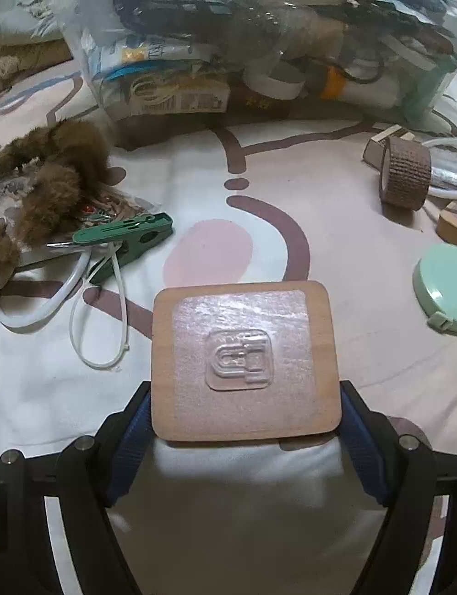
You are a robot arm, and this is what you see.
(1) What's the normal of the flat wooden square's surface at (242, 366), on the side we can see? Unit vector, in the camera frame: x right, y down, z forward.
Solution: x=-0.07, y=-0.39, z=-0.92
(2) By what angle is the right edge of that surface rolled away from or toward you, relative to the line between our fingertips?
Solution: 2 deg toward me
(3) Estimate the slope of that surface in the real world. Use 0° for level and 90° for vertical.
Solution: 3 deg
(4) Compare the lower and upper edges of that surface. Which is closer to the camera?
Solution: The lower edge
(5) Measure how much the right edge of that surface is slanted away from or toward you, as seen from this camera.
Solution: 1 deg toward me
